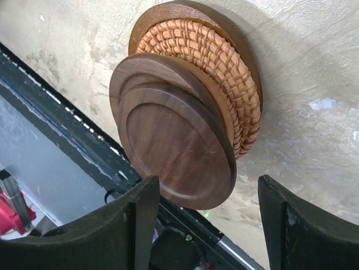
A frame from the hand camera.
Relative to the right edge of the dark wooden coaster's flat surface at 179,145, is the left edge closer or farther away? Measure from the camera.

farther away

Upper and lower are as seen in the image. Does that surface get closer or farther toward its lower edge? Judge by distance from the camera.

farther

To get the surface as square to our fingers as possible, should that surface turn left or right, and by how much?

turn it 33 deg right

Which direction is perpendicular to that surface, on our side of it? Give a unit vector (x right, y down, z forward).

x=-0.60, y=0.49, z=-0.63

